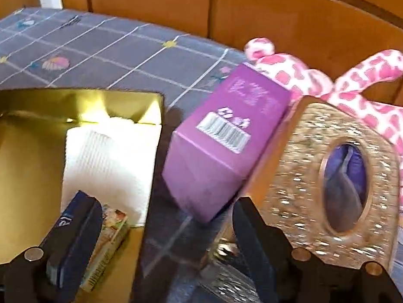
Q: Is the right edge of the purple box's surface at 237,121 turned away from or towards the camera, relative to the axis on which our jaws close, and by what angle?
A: Away by 7°.
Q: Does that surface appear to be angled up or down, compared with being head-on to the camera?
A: Up.
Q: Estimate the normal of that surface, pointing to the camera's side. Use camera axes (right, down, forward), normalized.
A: x=0.23, y=-0.54, z=-0.81
